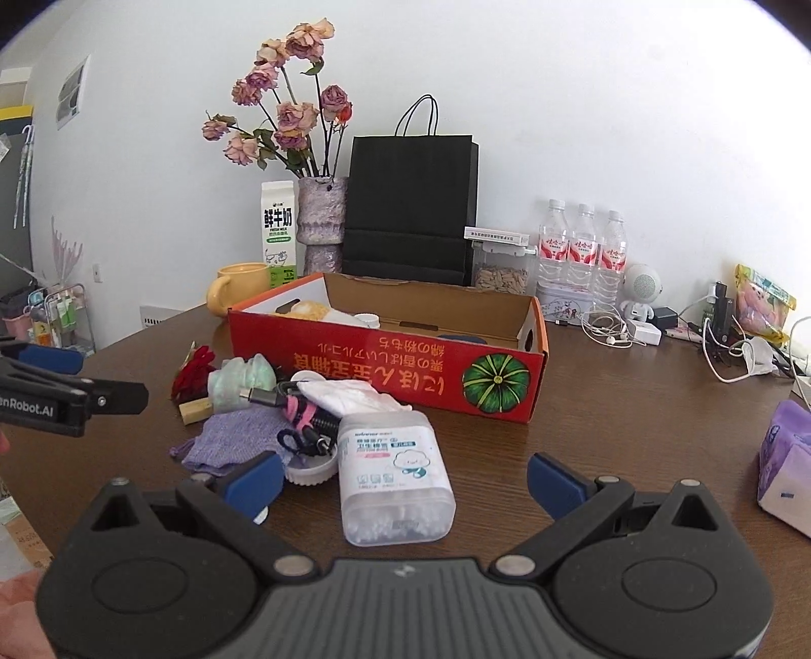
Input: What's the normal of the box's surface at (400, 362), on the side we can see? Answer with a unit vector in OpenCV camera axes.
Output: (-0.27, 0.35, -0.90)
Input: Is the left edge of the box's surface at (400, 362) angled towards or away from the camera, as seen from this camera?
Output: away
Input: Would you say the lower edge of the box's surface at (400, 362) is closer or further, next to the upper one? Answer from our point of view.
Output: further
